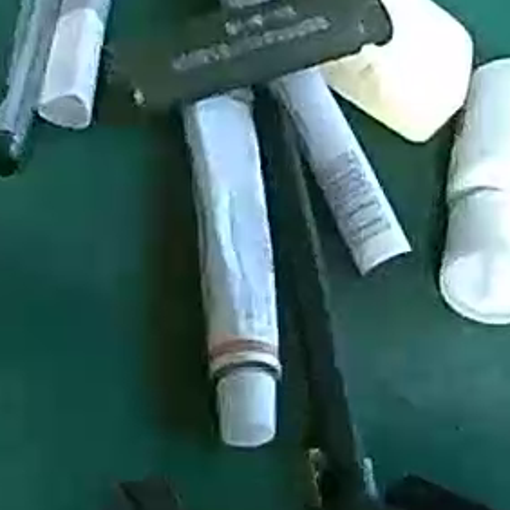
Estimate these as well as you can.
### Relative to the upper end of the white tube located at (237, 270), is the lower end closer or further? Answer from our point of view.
Closer

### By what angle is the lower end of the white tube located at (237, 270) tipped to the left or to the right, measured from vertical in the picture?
7° to the right

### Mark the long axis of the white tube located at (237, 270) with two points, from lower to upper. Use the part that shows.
(256, 447) and (214, 94)

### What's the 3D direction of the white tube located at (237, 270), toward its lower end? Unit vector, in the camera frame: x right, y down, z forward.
[0.11, 0.84, -0.53]

